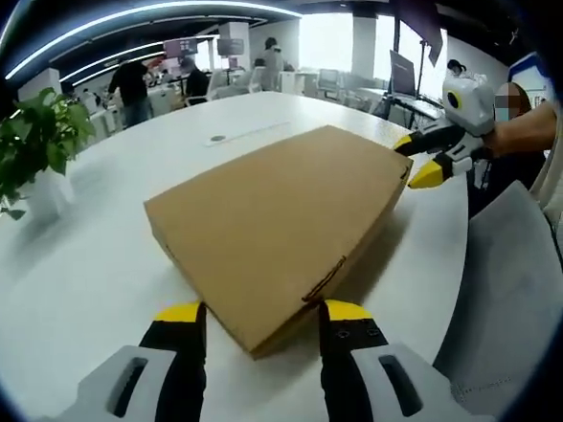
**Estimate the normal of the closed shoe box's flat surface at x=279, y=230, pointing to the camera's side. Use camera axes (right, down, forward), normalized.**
[0.06, -0.74, -0.67]

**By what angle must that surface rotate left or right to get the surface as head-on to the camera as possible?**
Turn it 4° left

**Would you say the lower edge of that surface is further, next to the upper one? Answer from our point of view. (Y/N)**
N

